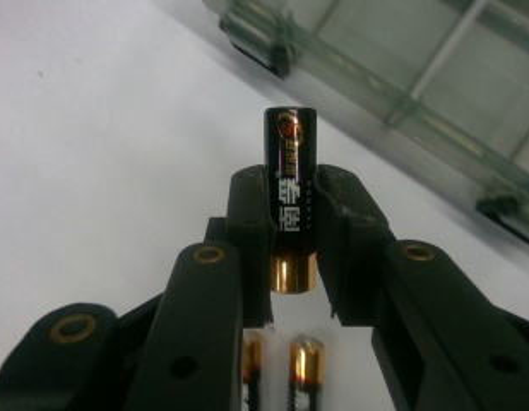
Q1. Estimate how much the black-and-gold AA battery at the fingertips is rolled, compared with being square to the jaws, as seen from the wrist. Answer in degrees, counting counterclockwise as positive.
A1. 2

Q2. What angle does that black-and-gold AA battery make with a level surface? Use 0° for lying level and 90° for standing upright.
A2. 8°

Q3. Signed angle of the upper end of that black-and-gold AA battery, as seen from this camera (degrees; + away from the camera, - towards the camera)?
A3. -7

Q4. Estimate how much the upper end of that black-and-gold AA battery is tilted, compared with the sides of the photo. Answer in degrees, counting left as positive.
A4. 1

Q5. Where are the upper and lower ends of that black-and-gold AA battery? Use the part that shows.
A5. (290, 107) and (294, 292)

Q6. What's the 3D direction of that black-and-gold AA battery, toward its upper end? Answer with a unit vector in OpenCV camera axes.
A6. (-0.03, -0.99, -0.13)

